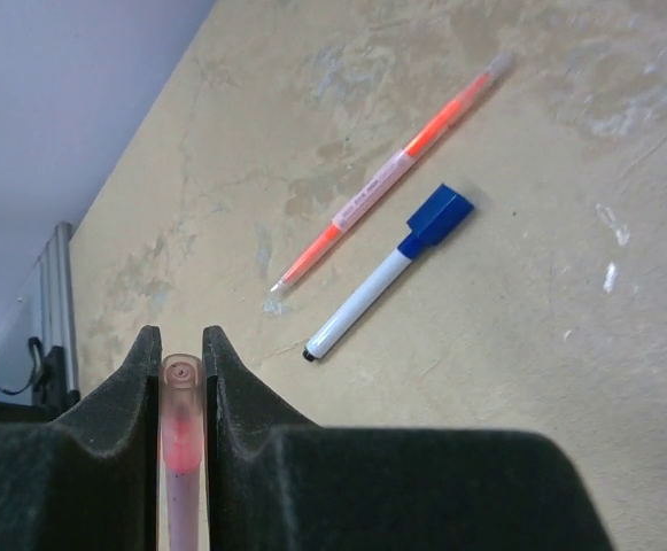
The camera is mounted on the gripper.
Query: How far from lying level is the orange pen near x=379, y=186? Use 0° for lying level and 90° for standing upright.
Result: 0 degrees
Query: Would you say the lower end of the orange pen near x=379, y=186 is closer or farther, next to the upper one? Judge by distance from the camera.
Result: farther
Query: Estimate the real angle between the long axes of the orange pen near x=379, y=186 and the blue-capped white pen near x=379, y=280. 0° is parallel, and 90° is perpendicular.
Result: 5 degrees
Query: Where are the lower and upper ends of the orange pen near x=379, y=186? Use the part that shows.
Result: x=273, y=293 and x=510, y=52
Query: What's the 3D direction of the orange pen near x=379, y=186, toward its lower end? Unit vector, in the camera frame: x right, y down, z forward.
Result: (-0.67, 0.66, 0.34)
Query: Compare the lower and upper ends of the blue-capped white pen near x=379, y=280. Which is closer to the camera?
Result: upper
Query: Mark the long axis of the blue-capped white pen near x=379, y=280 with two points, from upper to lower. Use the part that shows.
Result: x=460, y=194 and x=305, y=358
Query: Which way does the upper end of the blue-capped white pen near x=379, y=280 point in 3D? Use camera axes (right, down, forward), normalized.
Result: (0.62, -0.73, -0.31)
